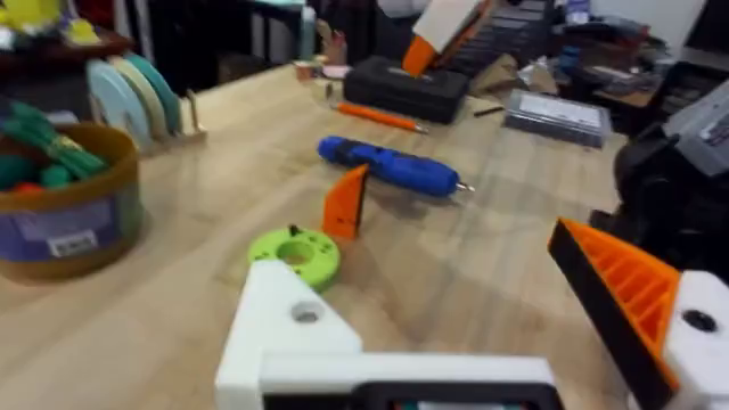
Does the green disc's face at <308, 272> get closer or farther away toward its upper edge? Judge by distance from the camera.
farther away

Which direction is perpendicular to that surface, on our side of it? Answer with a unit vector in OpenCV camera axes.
[0.12, -0.83, -0.54]

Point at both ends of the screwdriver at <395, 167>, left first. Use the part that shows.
<320, 141> and <472, 193>

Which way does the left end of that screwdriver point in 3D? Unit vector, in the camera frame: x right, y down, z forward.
[-0.89, -0.34, 0.32]

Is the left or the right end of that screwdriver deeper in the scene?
left

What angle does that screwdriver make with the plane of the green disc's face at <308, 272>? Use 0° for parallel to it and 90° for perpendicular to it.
0 degrees

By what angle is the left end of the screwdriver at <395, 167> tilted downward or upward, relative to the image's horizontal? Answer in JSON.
{"direction": "up", "degrees": 19}

